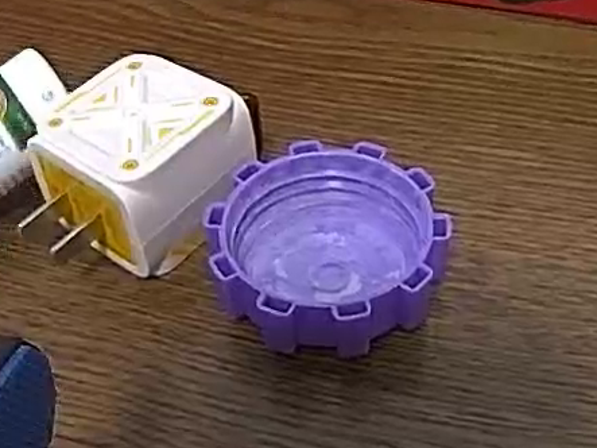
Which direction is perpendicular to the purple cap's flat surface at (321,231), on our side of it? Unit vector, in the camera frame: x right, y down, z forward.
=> [-0.04, -0.63, -0.78]
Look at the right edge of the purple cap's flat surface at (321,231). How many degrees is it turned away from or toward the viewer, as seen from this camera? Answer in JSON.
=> {"direction": "toward", "degrees": 2}
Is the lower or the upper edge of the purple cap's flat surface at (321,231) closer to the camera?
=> the lower edge
